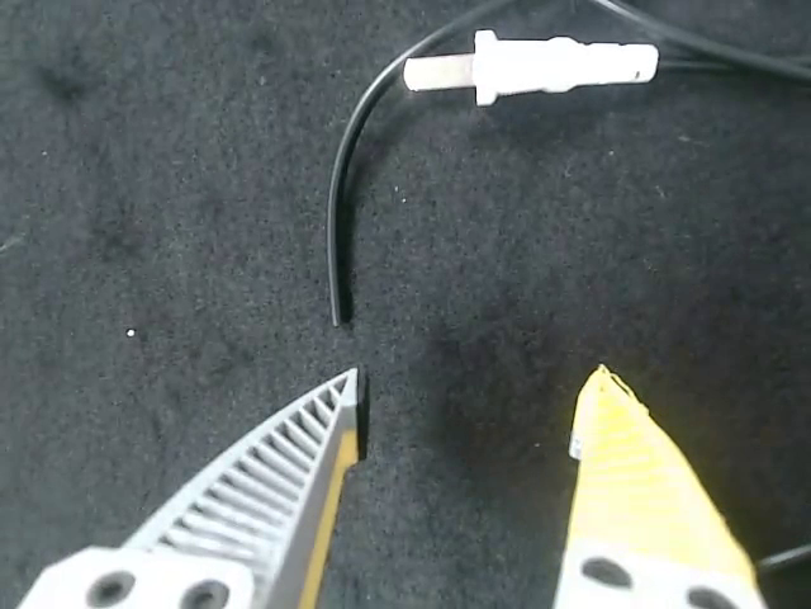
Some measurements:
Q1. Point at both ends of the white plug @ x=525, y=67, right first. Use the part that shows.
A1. x=658, y=62 and x=403, y=73

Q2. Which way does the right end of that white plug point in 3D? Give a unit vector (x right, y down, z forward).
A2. [0.98, 0.04, -0.18]

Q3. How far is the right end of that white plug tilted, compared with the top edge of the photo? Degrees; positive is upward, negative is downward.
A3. 3

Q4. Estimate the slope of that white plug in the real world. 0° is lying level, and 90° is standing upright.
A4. 5°

